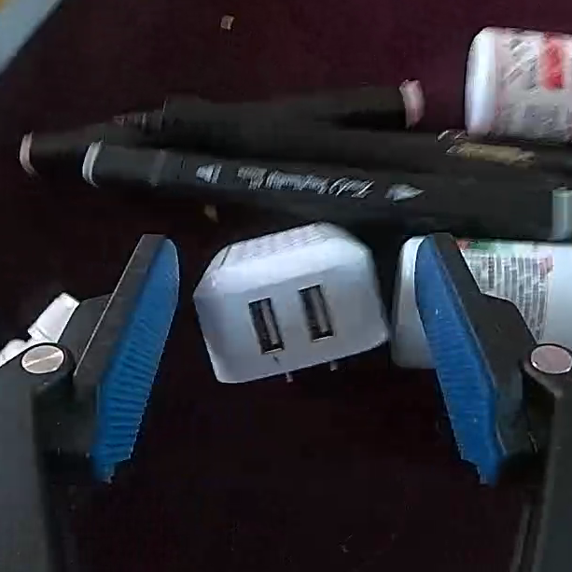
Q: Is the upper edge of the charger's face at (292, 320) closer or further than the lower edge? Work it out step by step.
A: Normal (right, down, forward): [0.03, 0.18, -0.98]
Result: closer
